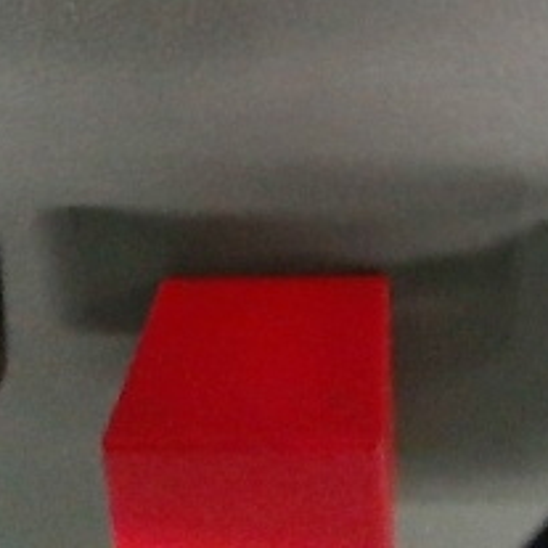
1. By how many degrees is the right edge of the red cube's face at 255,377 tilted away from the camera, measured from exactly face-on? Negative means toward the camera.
-6
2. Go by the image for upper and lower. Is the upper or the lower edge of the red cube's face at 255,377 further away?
Upper
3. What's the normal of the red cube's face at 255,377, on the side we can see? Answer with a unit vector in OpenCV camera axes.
[-0.06, -0.82, -0.57]
